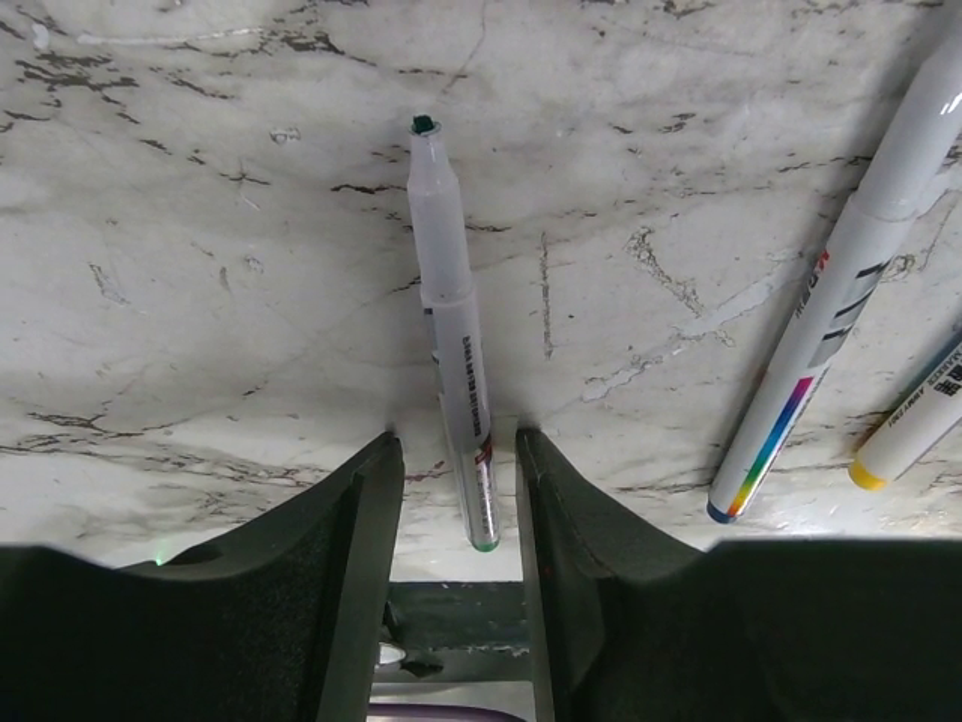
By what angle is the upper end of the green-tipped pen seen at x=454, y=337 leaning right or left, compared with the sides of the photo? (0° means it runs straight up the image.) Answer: Left by 8°.
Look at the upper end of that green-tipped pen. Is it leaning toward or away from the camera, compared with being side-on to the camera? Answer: Toward.
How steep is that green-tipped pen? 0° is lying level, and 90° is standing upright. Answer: 2°.
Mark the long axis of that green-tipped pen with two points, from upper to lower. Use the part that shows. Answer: x=421, y=114 and x=486, y=551
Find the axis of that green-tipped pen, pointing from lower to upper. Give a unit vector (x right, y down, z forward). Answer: (-0.08, -0.70, -0.71)
